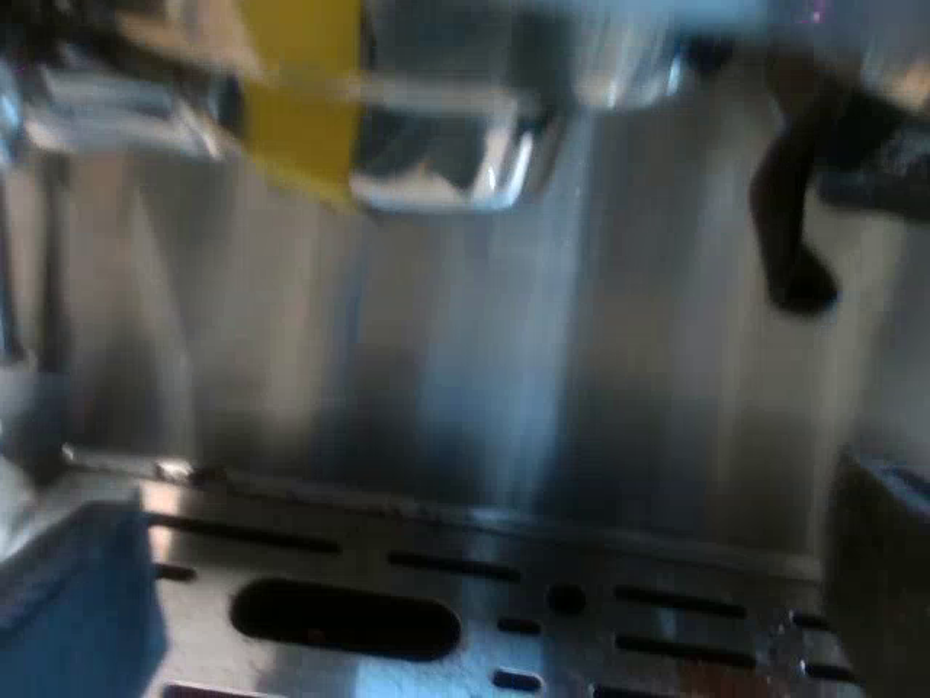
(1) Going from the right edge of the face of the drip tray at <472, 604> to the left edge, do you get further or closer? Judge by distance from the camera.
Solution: closer
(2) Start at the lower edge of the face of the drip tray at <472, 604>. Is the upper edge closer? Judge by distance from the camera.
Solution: no
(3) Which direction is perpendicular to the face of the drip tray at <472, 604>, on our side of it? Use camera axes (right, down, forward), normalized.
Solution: (0.13, -0.83, -0.54)
